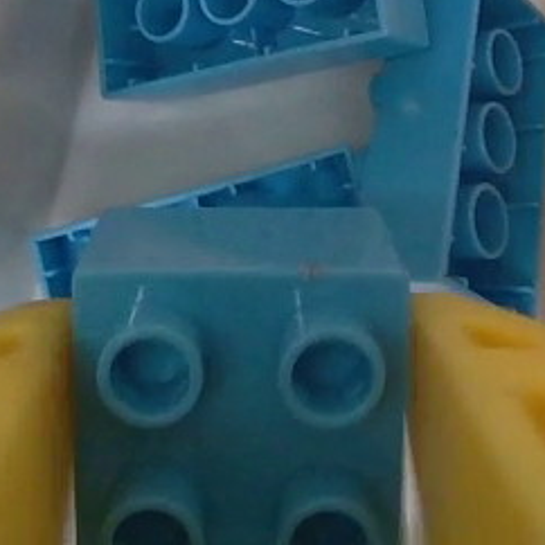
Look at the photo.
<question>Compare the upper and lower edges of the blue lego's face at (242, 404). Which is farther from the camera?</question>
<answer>Lower</answer>
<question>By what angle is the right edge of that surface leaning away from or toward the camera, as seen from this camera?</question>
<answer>Away by 1°</answer>
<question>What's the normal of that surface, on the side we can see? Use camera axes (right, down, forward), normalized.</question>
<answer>x=0.05, y=0.34, z=-0.94</answer>
